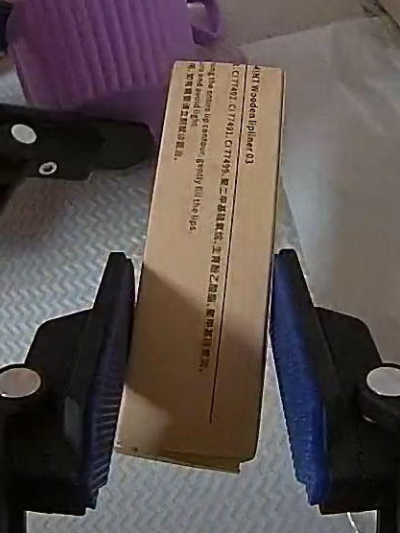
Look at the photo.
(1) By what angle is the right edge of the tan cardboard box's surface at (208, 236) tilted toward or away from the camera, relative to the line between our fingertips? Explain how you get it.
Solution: Normal (right, down, forward): (-0.06, -0.28, -0.96)
Line between the fingertips: (1.00, 0.00, 0.01)
Result: Toward by 4 deg
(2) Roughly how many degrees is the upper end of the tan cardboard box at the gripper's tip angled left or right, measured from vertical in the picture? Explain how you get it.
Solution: Ends: upper (228, 61); lower (181, 467)
Result: Right by 7 deg
